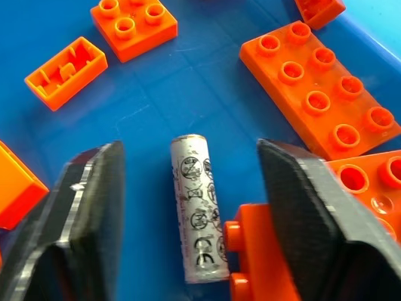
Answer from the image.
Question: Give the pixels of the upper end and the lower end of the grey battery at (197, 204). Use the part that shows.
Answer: (186, 135) and (211, 282)

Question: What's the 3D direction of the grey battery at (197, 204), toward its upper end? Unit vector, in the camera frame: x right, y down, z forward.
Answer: (-0.17, -0.92, 0.36)

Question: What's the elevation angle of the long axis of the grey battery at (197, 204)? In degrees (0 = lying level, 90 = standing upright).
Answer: 1 degree

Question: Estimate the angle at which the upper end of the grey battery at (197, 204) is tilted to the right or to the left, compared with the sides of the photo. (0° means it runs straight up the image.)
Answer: 10 degrees left

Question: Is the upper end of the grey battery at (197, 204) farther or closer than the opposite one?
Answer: farther

